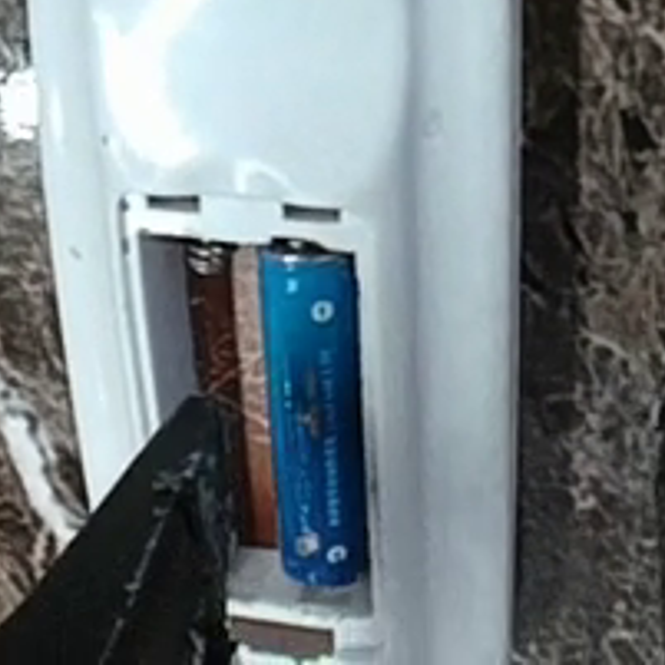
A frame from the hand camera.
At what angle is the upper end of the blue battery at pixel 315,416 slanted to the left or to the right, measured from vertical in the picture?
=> 3 degrees left.
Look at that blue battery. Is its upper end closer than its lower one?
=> Yes.
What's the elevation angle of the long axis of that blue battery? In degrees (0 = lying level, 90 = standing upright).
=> 1 degree.
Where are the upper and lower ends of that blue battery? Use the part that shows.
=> 306,244 and 326,588
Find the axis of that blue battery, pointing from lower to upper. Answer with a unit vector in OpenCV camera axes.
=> (-0.03, -0.87, -0.49)
